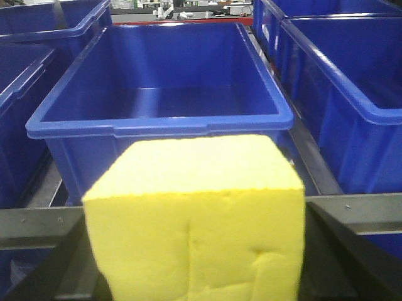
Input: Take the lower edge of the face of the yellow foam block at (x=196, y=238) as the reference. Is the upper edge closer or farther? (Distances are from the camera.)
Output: Closer.
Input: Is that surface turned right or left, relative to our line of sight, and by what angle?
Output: Right by 2°.
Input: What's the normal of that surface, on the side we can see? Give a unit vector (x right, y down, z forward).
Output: [0.04, 0.38, -0.92]
